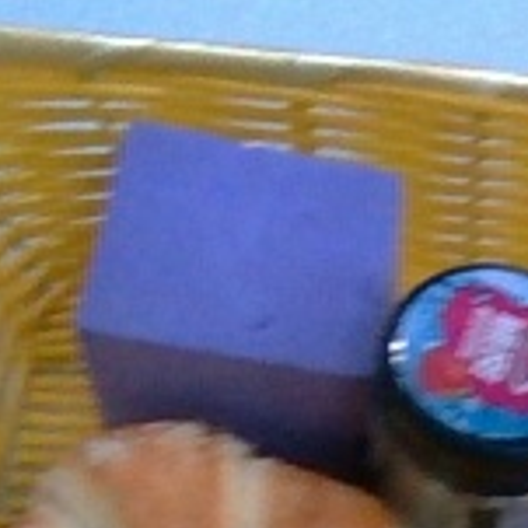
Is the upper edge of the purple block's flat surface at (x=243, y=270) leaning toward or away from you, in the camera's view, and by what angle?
away by 37°
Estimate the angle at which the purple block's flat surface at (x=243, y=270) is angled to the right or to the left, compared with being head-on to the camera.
left by 2°
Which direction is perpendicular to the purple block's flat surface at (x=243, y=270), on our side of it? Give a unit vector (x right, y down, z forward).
x=-0.02, y=-0.60, z=-0.80
